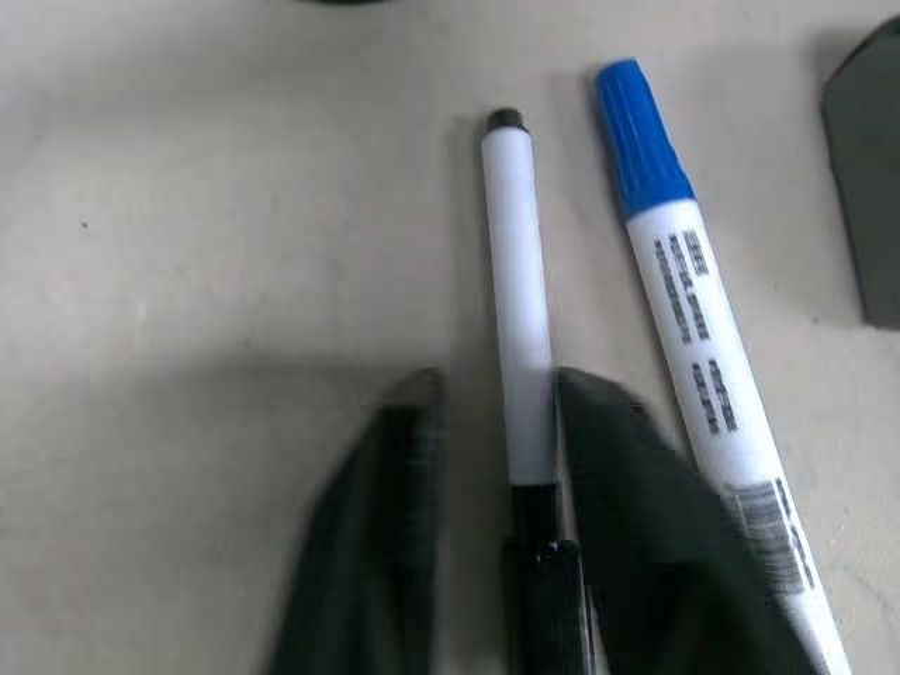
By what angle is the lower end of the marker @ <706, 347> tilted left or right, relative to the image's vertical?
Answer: 19 degrees right
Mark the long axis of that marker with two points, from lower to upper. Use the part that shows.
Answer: <818, 674> and <606, 68>
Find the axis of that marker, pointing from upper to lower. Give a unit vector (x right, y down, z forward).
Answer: [0.26, 0.95, -0.17]
